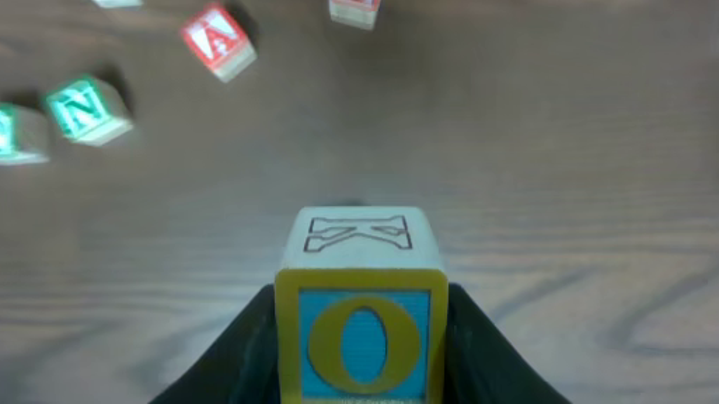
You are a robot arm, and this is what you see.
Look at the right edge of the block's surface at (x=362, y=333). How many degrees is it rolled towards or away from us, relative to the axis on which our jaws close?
0 deg
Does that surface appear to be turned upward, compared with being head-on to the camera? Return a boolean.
False
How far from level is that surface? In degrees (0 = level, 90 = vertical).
14 deg
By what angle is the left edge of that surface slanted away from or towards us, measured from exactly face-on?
Towards by 1 deg
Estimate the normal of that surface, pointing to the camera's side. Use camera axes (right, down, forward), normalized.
[0.01, 0.27, -0.96]
